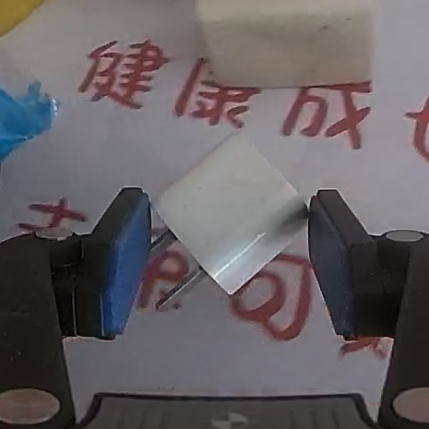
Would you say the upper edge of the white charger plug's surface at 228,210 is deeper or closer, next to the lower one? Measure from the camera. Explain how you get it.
Normal (right, down, forward): (-0.13, -0.27, -0.95)
Result: Deeper
